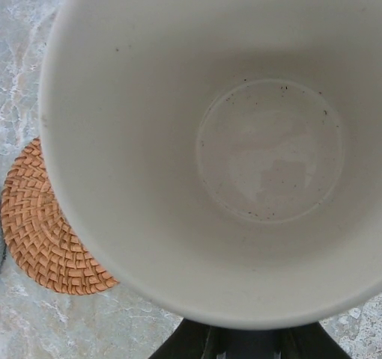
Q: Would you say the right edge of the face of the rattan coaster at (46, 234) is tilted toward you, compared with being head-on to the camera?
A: Yes
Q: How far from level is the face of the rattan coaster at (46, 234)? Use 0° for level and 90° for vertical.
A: 3°
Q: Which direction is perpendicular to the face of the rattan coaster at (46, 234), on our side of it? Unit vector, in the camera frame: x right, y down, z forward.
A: (-0.28, -0.08, -0.96)
